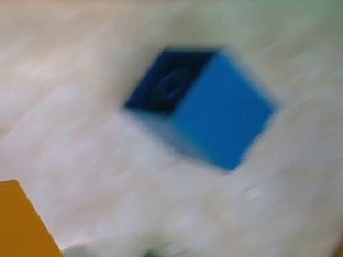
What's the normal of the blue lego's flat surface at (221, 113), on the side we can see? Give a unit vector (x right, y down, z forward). [0.62, 0.17, -0.77]
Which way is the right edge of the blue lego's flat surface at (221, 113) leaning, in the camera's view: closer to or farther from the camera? farther
